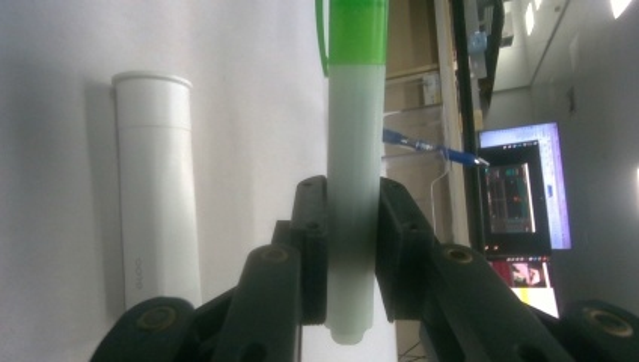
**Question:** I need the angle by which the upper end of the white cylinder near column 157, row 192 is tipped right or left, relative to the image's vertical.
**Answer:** 4° left

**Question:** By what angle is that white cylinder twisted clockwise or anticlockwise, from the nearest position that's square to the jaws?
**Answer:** 4° anticlockwise

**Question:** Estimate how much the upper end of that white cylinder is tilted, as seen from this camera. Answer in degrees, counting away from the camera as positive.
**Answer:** -3

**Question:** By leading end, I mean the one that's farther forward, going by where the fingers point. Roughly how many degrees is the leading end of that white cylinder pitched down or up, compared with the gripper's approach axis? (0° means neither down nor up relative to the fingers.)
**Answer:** 75° up

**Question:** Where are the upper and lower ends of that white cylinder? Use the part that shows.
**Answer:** column 148, row 72 and column 166, row 312

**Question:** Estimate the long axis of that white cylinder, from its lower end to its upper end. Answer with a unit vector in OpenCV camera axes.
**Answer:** [-0.05, -1.00, -0.04]

